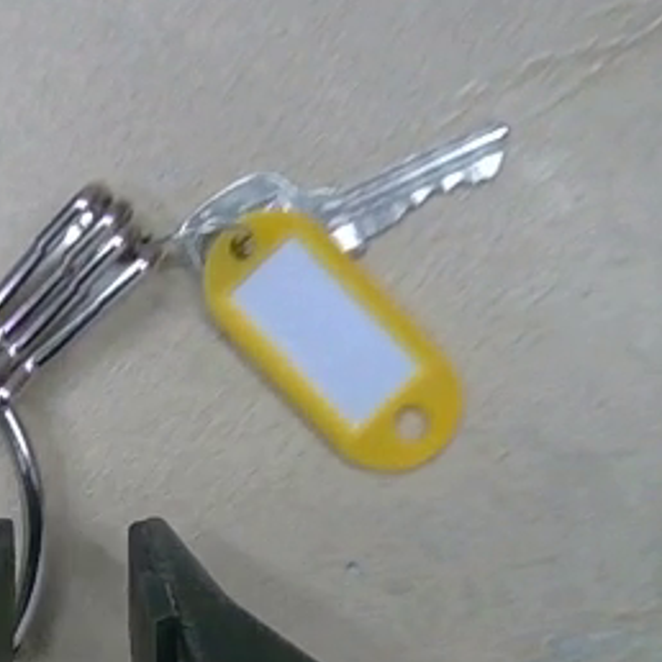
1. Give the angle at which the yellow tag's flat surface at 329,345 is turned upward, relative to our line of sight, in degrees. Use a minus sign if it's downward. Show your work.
Normal (right, down, forward): [0.15, -0.02, -0.99]
Result: 0
